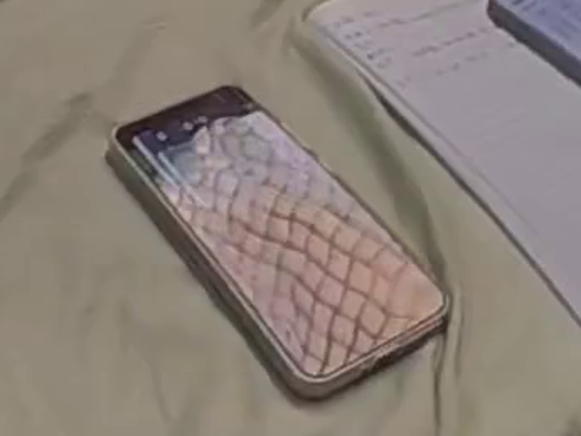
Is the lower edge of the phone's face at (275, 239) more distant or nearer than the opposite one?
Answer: Nearer
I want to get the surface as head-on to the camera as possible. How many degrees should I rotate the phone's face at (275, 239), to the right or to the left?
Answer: Turn it left by 12 deg
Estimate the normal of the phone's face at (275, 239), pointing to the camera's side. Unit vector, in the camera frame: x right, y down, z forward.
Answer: [0.15, -0.71, -0.68]
